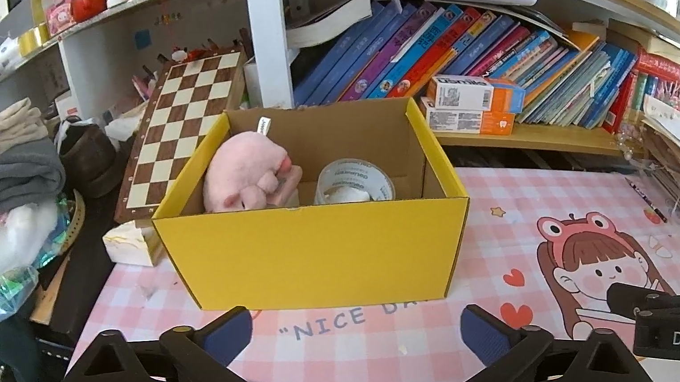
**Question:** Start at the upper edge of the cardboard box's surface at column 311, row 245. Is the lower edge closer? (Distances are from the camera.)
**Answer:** no

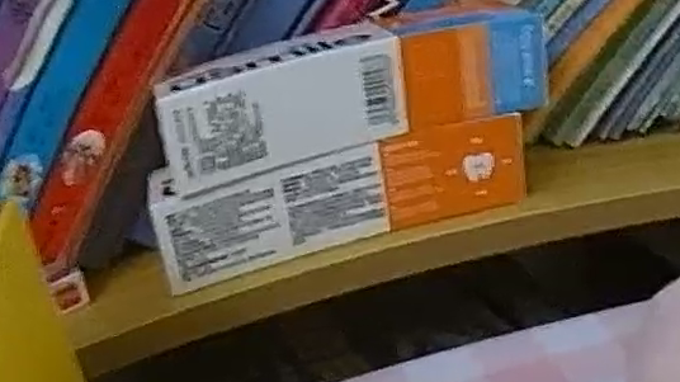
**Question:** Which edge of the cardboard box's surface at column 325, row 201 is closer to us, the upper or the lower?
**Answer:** upper

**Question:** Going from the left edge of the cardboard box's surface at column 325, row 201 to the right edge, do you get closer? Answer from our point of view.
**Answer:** no

